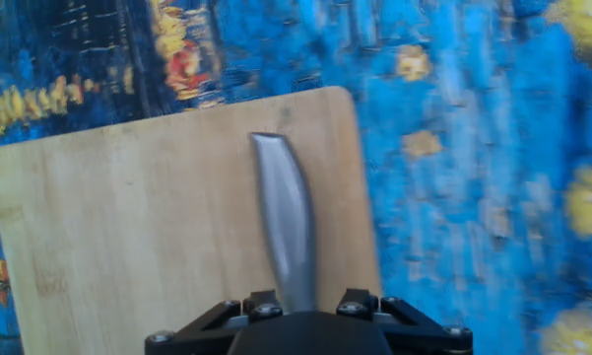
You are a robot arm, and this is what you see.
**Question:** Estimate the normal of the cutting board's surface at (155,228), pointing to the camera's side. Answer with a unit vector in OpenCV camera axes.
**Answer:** x=-0.05, y=0.06, z=-1.00

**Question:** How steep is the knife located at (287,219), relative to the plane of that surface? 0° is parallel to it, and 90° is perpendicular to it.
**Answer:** 2 degrees

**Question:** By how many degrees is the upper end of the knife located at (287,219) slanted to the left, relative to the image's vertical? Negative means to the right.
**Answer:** 8

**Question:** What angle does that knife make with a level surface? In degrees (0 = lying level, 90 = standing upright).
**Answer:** 2 degrees

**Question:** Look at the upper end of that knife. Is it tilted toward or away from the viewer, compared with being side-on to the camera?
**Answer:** toward

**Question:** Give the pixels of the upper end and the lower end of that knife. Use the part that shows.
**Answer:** (273,130) and (300,312)

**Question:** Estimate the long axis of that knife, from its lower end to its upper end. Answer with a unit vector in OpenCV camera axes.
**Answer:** x=-0.14, y=-0.99, z=-0.09

